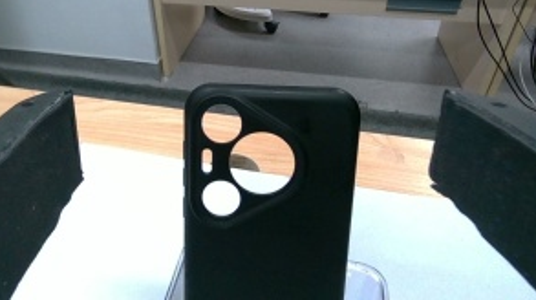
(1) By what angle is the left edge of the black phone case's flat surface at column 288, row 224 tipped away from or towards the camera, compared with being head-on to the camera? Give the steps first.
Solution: Normal (right, down, forward): [0.12, 0.34, -0.93]
Result: Towards by 10°.
